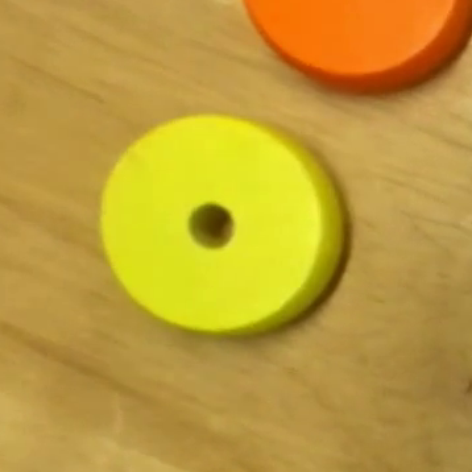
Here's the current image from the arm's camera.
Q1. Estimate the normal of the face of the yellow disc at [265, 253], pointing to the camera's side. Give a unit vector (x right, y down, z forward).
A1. x=-0.39, y=-0.04, z=-0.92

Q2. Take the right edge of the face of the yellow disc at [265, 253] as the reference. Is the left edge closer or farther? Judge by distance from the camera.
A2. Farther.

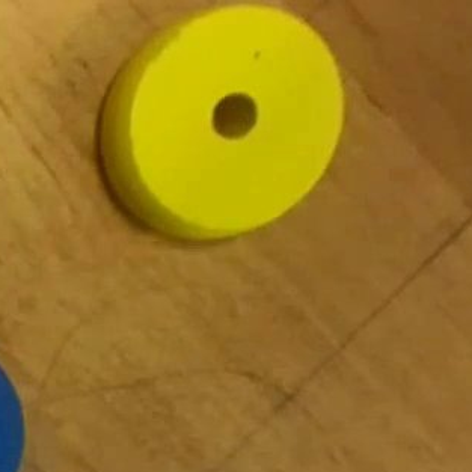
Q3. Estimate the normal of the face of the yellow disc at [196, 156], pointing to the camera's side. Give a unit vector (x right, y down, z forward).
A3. x=0.53, y=-0.05, z=-0.85

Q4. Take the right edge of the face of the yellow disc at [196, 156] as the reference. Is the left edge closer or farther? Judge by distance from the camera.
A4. Closer.

